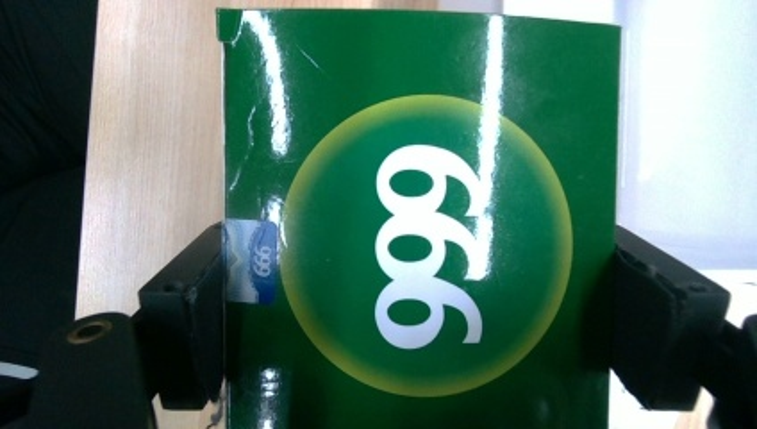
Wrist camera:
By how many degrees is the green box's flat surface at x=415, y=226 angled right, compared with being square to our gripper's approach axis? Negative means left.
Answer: 2
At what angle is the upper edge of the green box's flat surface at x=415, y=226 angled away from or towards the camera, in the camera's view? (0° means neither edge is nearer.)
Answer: Towards the camera by 6°.
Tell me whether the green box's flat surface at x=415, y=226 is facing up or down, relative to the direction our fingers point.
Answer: Up.
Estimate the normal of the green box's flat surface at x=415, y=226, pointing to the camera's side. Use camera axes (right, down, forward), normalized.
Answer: x=0.03, y=0.07, z=-1.00
